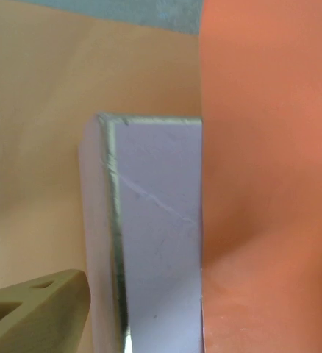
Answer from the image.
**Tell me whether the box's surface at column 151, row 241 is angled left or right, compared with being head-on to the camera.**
Right.

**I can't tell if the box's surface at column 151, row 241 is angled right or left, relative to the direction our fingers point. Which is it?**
Right.

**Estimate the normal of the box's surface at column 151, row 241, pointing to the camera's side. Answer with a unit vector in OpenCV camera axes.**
[0.35, 0.05, -0.93]

